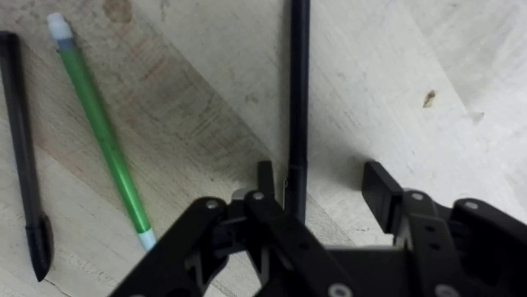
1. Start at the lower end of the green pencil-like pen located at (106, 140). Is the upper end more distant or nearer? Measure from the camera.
Nearer
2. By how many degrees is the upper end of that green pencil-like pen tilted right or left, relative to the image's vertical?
23 deg left
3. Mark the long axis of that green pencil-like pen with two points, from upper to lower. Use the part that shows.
(53, 13) and (152, 248)
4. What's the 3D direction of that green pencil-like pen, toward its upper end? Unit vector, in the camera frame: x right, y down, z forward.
[-0.17, -0.90, -0.39]
